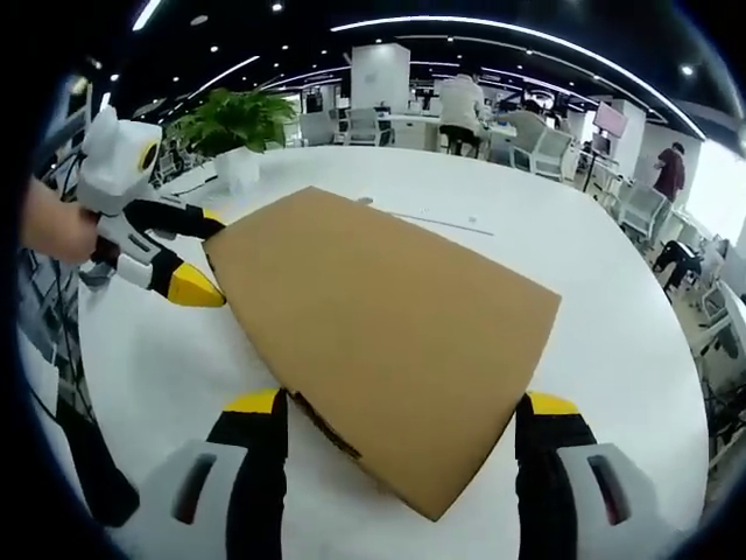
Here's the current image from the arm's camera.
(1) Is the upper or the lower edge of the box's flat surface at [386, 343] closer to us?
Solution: Lower.
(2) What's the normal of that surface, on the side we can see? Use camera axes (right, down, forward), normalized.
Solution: x=-0.07, y=-0.72, z=-0.69
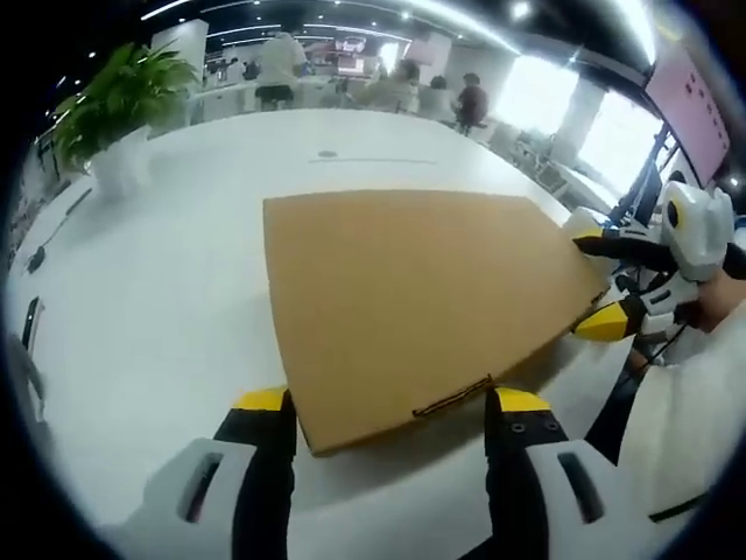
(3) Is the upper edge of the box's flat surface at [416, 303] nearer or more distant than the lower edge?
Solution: More distant.
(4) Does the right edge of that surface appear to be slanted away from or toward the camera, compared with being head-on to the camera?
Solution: Away.
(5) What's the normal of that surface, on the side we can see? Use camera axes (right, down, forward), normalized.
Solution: x=0.18, y=-0.64, z=-0.75
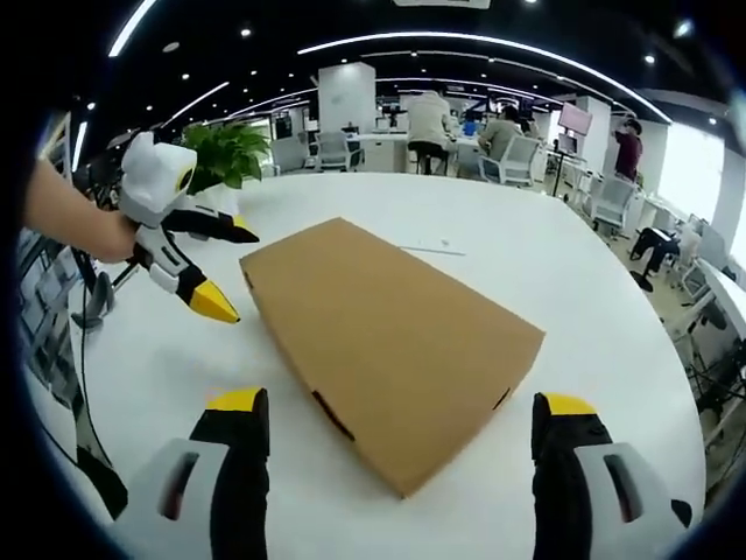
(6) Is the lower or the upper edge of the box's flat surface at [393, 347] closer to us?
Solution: Lower.
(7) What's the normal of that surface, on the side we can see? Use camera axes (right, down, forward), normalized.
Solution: x=-0.05, y=-0.80, z=-0.59
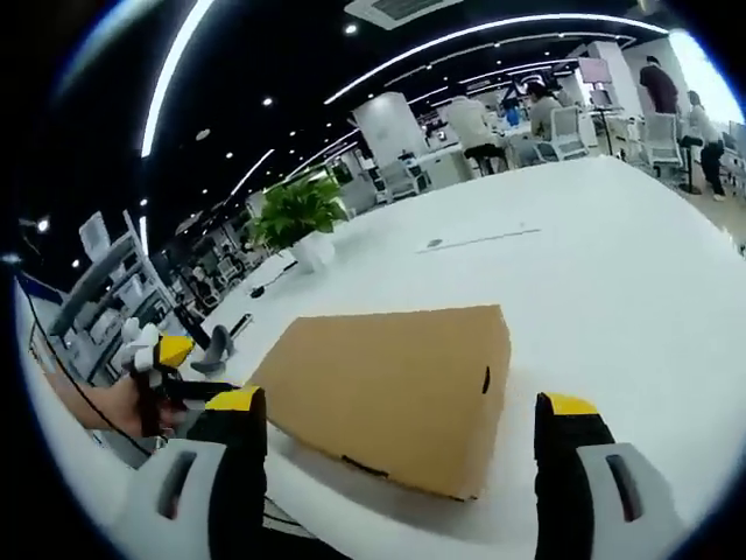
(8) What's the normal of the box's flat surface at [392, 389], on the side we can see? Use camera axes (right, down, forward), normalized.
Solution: x=-0.46, y=-0.79, z=-0.41
